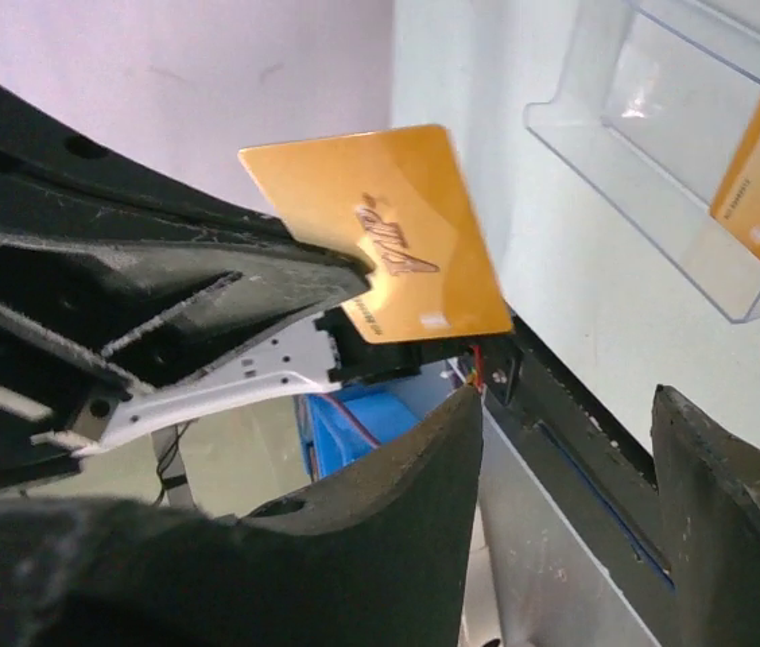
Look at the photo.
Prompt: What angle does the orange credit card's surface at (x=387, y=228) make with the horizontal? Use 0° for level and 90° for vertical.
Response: 59°

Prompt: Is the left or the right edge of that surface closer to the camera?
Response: the right edge

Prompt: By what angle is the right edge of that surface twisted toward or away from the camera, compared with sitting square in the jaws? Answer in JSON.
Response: {"direction": "away", "degrees": 1}

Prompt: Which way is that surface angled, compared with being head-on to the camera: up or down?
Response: down

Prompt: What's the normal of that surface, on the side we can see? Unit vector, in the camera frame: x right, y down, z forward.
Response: [-0.20, 0.73, -0.65]

